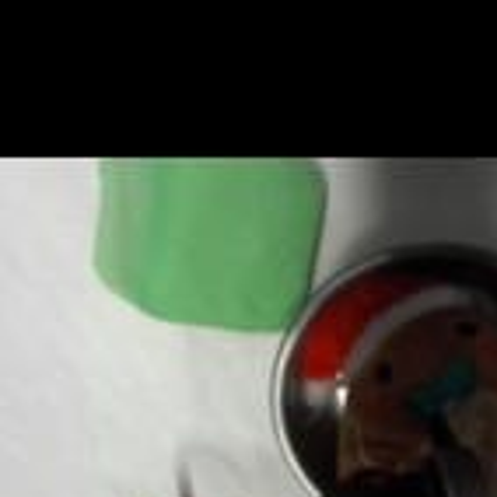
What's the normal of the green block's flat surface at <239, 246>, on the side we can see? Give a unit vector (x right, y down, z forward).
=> x=0.26, y=0.23, z=-0.94
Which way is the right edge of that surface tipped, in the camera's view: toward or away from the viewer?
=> Away.
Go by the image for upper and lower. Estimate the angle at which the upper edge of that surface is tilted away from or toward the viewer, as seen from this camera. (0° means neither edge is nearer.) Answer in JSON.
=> {"direction": "toward", "degrees": 14}
